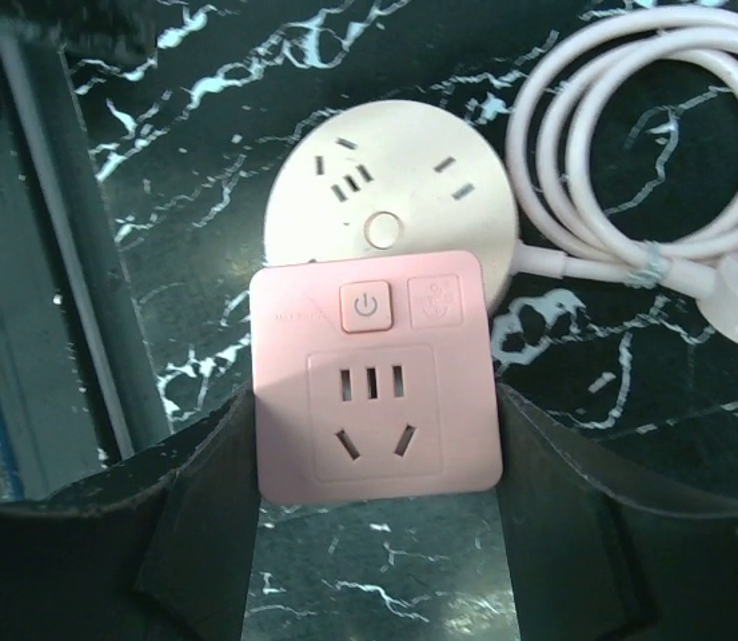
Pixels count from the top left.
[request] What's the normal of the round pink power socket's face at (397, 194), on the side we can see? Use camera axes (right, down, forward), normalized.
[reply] (-0.28, 0.00, -0.96)
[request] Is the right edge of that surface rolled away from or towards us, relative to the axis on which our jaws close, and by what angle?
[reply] towards us by 14 degrees
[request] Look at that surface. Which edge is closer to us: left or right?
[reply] the right edge
